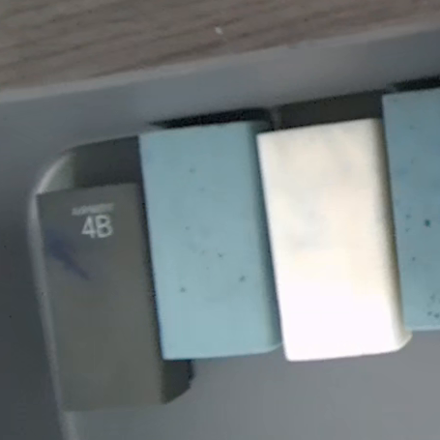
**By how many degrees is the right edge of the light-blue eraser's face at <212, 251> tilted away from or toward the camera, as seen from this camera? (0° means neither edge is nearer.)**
toward by 35°

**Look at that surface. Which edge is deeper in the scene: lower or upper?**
lower

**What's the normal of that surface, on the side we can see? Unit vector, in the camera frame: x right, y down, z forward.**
[-0.56, 0.18, -0.81]

